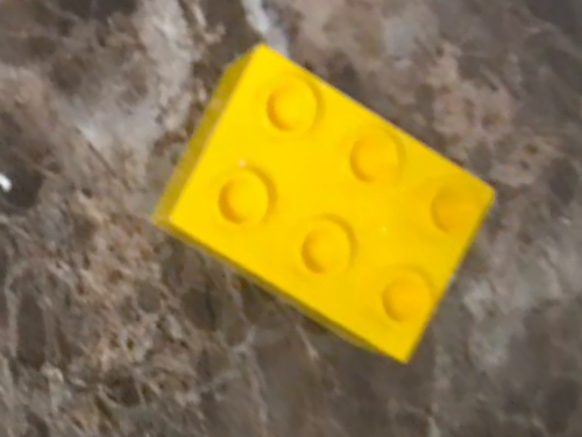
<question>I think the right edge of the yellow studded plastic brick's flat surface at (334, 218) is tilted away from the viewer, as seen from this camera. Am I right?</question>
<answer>Yes.</answer>
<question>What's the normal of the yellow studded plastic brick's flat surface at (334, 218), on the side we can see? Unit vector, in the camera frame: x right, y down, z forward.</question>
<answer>(0.31, 0.07, -0.95)</answer>
